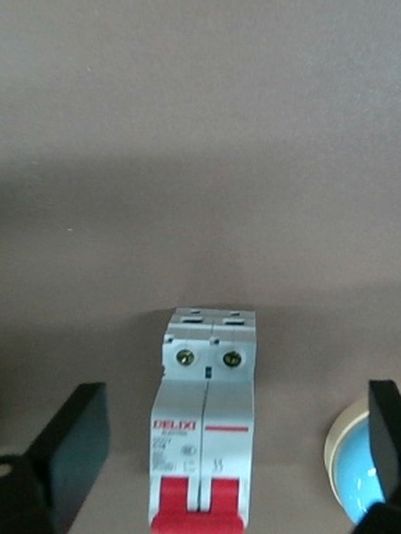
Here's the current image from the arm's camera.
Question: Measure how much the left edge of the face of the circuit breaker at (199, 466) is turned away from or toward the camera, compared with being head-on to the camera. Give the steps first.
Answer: Normal (right, down, forward): (-0.09, 0.16, -0.98)
Result: 5° away

